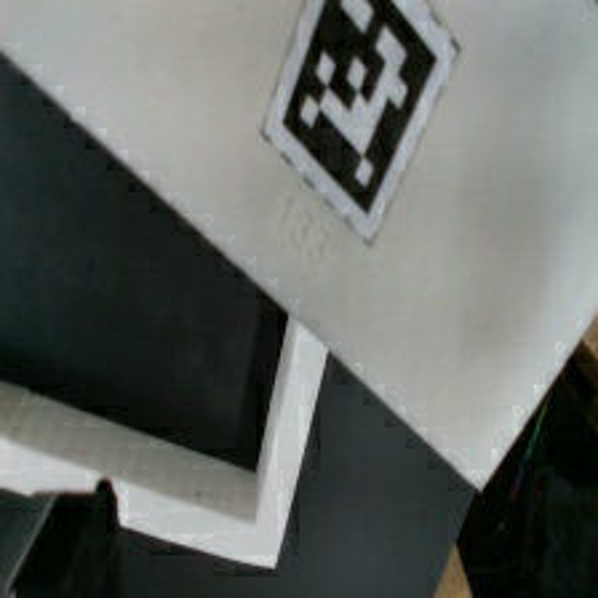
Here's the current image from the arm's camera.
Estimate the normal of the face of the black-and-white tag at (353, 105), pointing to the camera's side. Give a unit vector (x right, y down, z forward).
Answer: (0.03, 0.52, -0.85)
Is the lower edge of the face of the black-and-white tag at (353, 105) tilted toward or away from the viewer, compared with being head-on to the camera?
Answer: away
